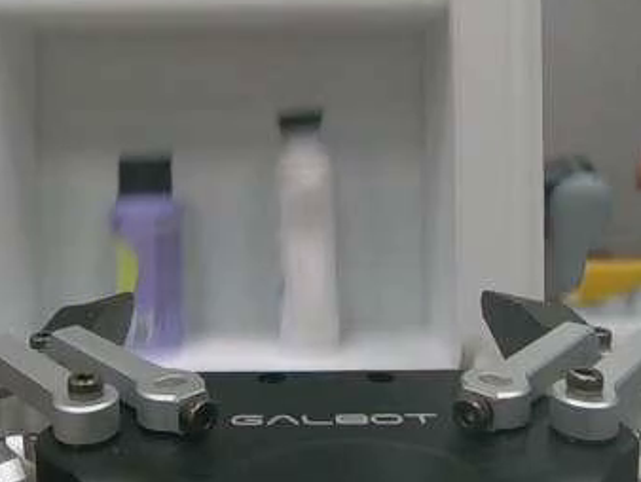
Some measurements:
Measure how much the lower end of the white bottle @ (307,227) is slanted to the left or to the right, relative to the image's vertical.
3° right.
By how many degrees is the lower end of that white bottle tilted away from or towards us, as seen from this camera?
5° away.
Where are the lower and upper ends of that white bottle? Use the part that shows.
(312,348) and (301,111)
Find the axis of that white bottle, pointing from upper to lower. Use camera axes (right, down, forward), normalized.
(0.04, 0.99, 0.11)
